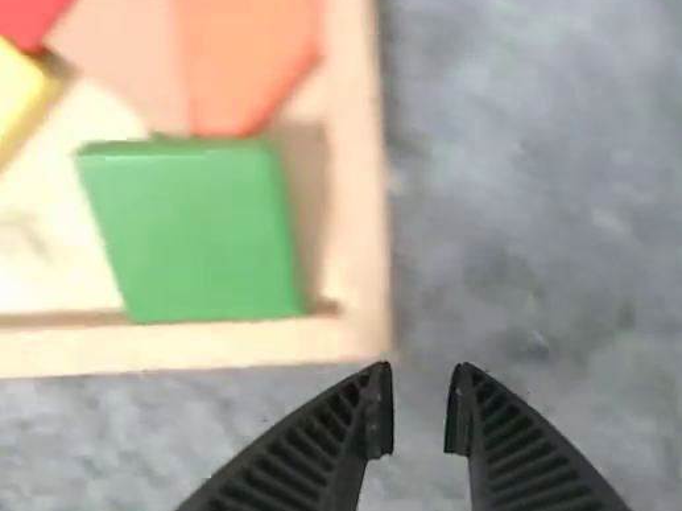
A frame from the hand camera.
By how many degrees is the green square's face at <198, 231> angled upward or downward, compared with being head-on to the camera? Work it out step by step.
Normal (right, down, forward): [-0.06, 0.40, -0.91]
Result: 23 deg down

